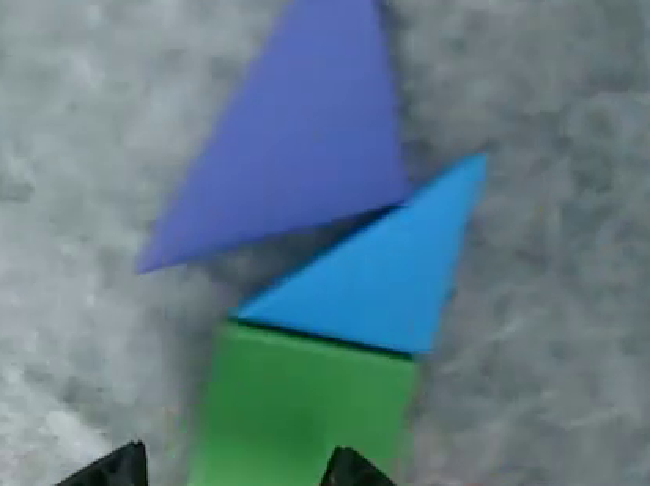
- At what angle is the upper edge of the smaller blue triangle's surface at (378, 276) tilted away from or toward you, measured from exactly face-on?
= toward me by 8°
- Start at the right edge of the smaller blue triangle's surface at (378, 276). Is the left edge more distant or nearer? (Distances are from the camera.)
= nearer
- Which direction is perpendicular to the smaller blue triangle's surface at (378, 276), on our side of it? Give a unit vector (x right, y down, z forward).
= [0.15, 0.09, -0.99]
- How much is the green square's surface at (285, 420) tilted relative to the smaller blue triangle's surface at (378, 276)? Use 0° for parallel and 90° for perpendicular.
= 2°
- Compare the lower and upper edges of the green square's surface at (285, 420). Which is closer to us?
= the upper edge
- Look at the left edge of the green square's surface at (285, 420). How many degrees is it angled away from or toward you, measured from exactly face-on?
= toward me by 7°
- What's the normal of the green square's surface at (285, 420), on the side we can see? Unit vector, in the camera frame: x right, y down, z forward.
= [0.17, 0.10, -0.98]
